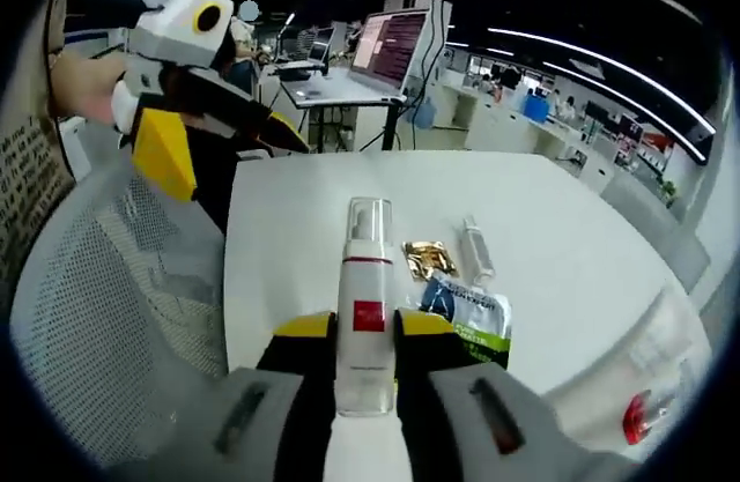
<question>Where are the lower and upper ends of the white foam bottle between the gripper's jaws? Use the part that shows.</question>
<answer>364,417 and 368,197</answer>
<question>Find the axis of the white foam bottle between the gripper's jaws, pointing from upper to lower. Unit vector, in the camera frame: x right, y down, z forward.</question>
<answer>[-0.01, 0.90, -0.44]</answer>
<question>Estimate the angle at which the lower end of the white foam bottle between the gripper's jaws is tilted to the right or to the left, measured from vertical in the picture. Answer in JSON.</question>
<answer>{"direction": "left", "degrees": 1}</answer>
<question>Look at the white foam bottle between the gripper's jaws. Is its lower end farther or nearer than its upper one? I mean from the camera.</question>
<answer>nearer</answer>
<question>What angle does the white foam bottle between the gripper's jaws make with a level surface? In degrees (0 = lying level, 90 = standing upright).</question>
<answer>20°</answer>
